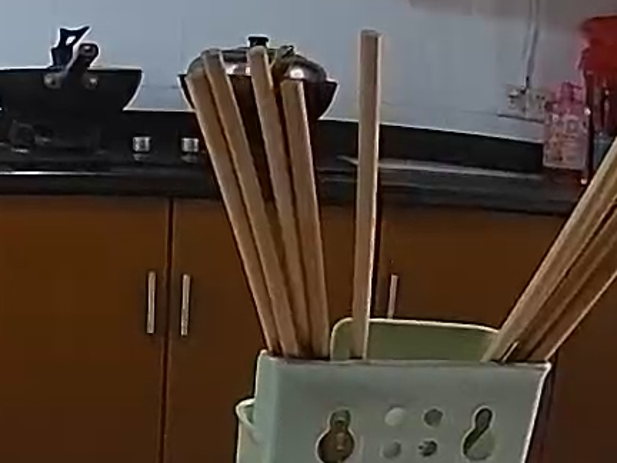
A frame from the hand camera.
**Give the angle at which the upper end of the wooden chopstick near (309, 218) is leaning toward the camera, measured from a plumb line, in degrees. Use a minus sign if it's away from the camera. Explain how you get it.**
Ends: upper (291, 77); lower (322, 359)
Axis, lower to upper (right, down, forward): (-0.08, -0.85, -0.51)
Up: (0.08, -0.99, -0.11)
Result: 25

